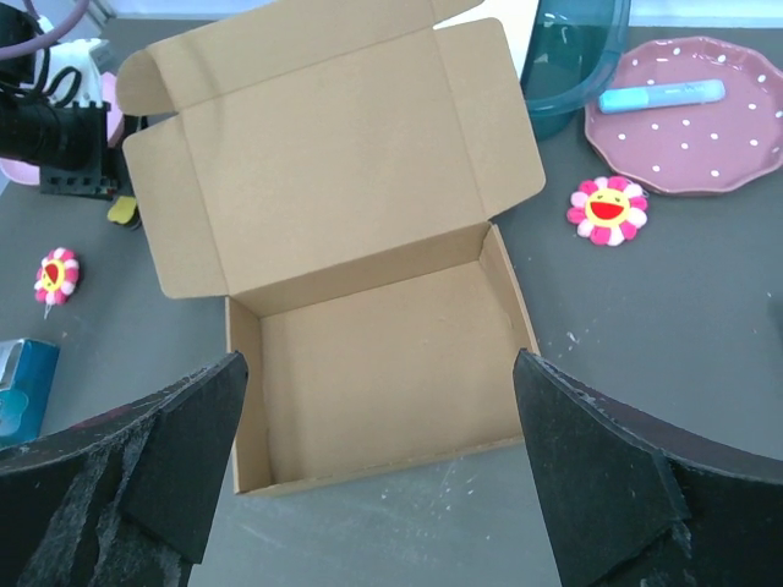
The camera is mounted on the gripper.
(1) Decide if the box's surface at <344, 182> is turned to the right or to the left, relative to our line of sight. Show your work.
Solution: Normal (right, down, forward): [-0.10, 0.02, -0.99]
Result: To the left
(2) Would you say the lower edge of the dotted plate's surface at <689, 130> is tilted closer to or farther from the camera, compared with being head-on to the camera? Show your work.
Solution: Normal (right, down, forward): [-0.20, -0.36, -0.91]
Result: Closer to the camera
